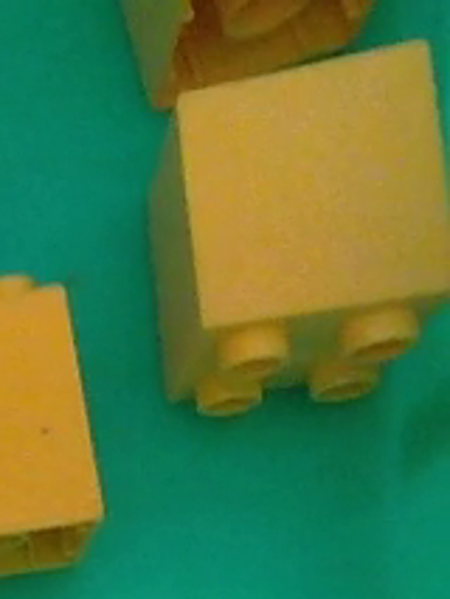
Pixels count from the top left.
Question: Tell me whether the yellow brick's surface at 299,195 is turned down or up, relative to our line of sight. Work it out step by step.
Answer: Normal (right, down, forward): (0.15, -0.42, -0.90)
Result: Up.

